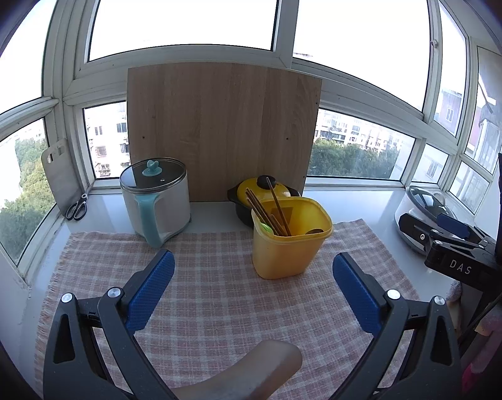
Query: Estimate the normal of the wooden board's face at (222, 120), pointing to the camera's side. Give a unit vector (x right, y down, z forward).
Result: (0.20, 0.50, -0.85)
